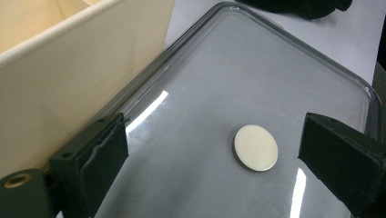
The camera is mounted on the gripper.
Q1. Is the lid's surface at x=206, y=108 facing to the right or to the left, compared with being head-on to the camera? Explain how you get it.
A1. Normal (right, down, forward): x=0.24, y=-0.45, z=-0.86
Result: Right.

